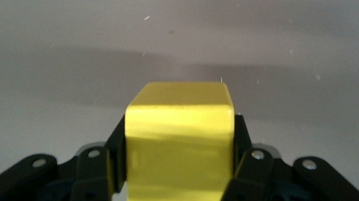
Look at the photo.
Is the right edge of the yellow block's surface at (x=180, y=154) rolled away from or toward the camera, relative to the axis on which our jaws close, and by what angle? Away by 1°.
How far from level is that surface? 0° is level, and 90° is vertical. 19°.
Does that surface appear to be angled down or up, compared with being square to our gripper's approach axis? Up.
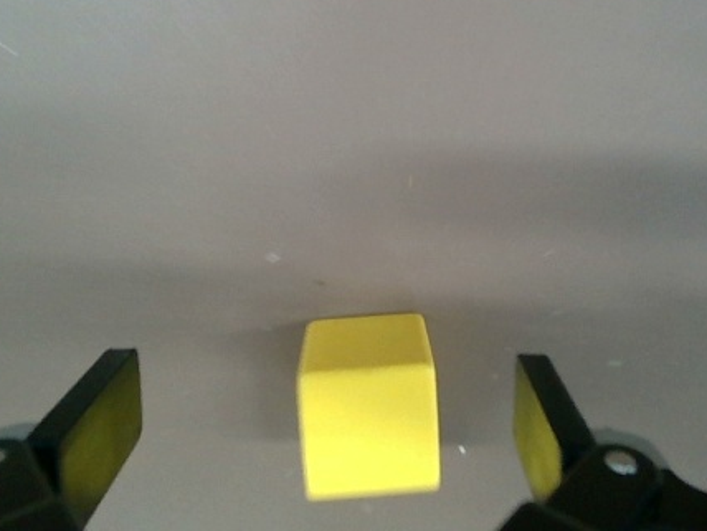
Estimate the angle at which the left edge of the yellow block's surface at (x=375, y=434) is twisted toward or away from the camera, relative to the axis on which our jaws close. Away by 2°.
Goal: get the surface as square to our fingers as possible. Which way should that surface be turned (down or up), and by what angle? Turn it up by 3°.
